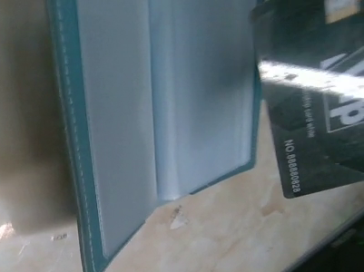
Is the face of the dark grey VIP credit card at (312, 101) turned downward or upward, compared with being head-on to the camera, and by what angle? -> 18° downward.
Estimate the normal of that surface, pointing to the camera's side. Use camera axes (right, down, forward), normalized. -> x=-0.08, y=0.36, z=-0.93
